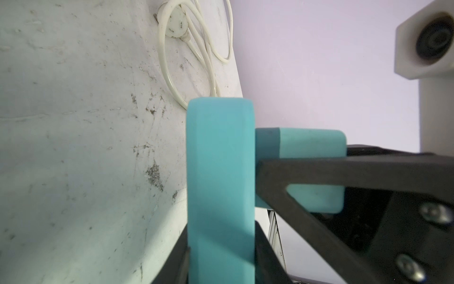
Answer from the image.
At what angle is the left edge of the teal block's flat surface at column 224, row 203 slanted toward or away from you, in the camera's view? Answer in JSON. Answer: {"direction": "toward", "degrees": 3}
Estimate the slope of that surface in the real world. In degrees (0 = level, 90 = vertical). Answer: 62 degrees.
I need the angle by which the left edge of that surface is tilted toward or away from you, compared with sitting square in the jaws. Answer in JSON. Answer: {"direction": "toward", "degrees": 2}
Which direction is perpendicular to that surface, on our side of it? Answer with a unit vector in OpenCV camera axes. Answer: [0.06, 0.02, -1.00]
